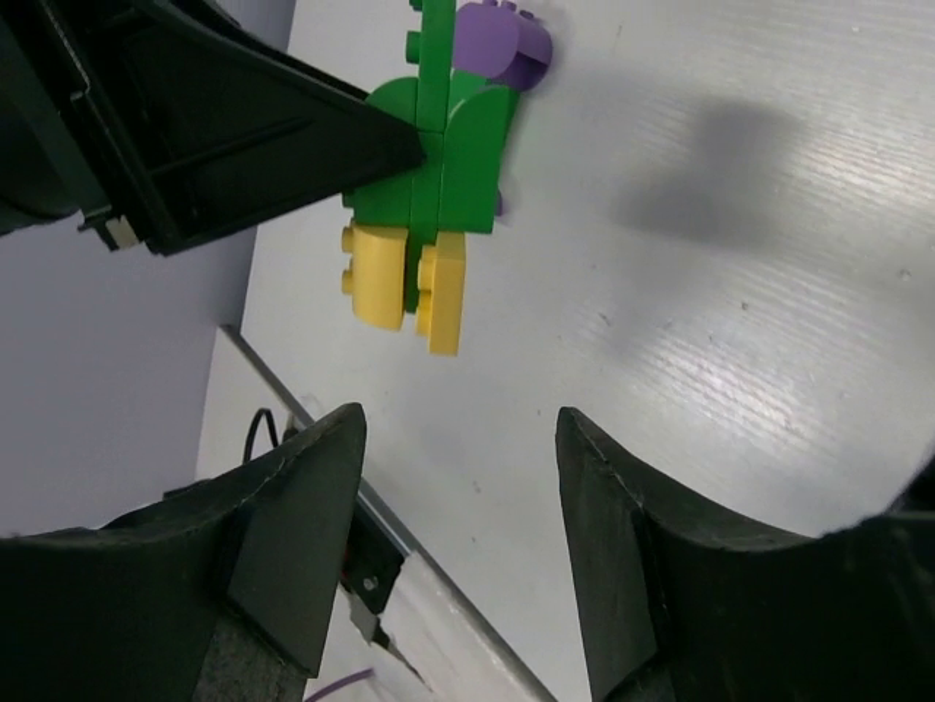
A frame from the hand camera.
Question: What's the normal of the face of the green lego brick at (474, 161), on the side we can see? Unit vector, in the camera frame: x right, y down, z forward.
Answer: (0.06, 0.37, -0.93)

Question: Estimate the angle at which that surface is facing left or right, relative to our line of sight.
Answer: 4 deg right

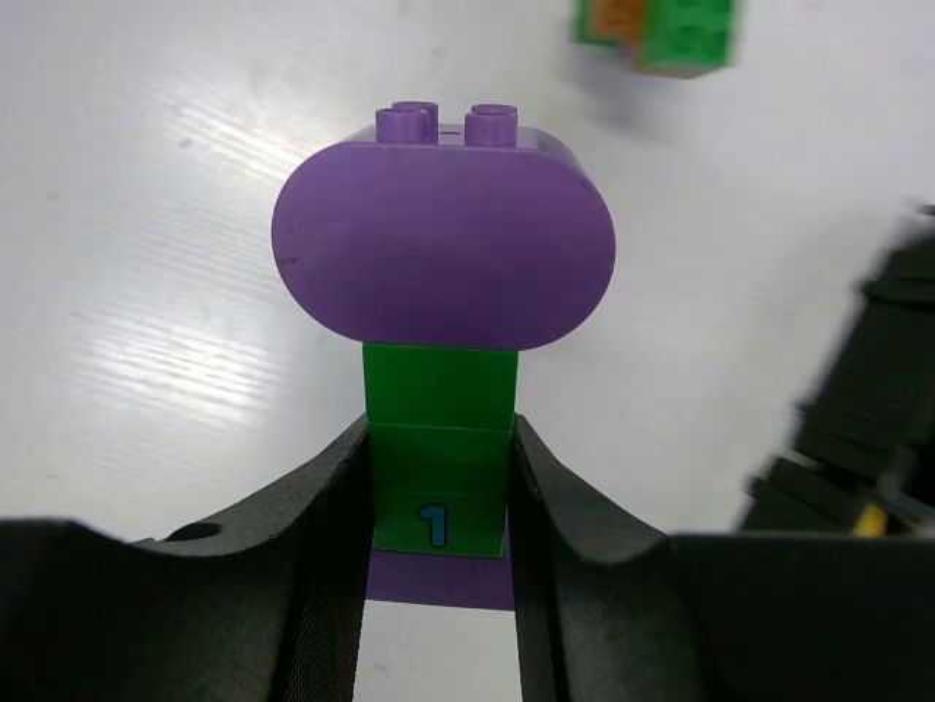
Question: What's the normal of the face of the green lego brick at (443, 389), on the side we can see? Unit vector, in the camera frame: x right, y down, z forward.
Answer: (-0.05, 0.50, -0.86)

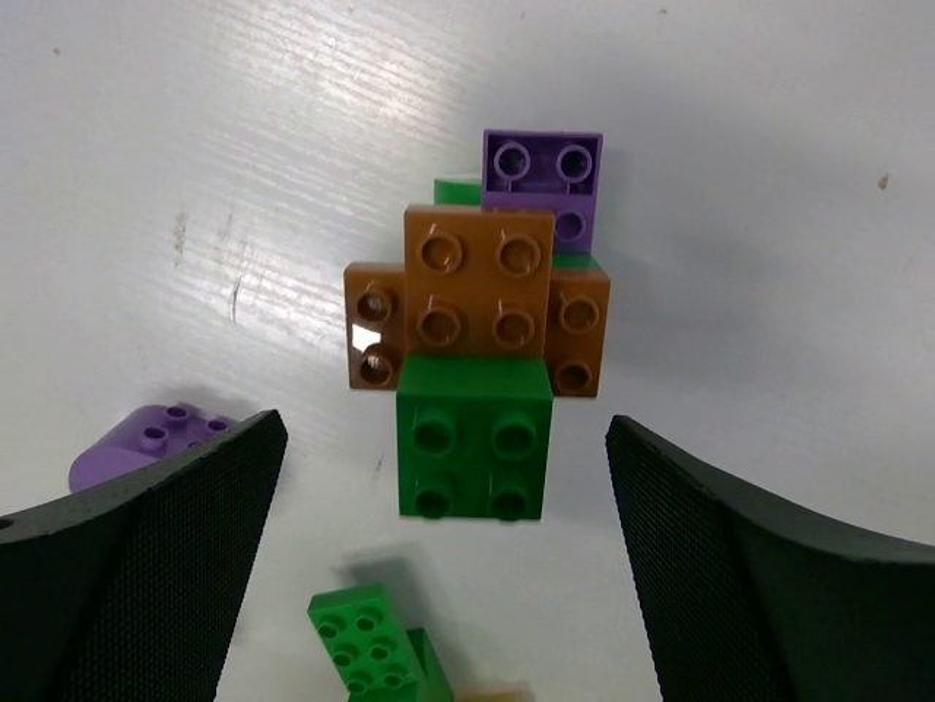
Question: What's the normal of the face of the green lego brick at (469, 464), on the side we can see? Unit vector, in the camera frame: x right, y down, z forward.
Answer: (-0.03, 0.36, -0.93)

